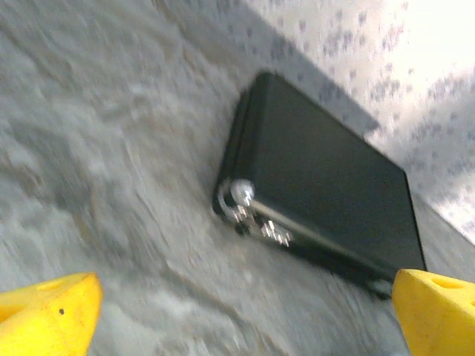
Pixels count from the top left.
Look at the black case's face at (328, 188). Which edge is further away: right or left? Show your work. Normal (right, down, forward): [0.54, -0.42, -0.73]
Result: right
